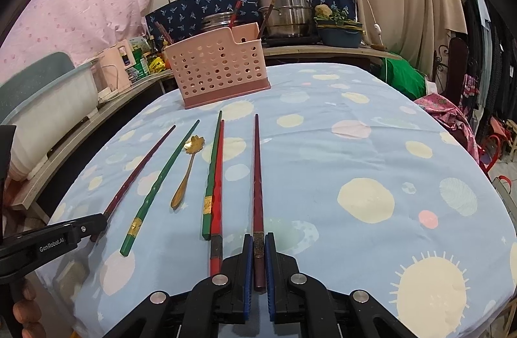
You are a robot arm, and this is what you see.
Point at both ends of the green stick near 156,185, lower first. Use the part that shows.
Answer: 122,255 and 199,120
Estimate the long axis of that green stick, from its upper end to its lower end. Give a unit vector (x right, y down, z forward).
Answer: x=-0.07, y=0.63, z=-0.77
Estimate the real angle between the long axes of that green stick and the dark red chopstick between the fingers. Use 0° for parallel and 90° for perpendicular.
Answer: 6 degrees
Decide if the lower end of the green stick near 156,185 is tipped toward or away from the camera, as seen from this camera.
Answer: toward
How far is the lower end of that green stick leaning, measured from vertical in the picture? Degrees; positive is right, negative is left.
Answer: -29
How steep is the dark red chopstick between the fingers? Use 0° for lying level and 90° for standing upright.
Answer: 4 degrees
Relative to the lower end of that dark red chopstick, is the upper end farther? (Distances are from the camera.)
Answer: yep
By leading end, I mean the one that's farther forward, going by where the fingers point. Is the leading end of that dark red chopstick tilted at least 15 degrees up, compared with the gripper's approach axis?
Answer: yep
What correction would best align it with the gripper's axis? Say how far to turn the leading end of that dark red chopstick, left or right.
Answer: turn it 1 degree right
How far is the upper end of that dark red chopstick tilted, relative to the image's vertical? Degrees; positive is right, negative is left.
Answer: -1
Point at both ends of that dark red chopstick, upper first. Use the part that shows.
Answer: 256,114 and 260,292
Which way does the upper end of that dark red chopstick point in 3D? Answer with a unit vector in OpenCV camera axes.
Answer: x=-0.02, y=-0.58, z=0.81
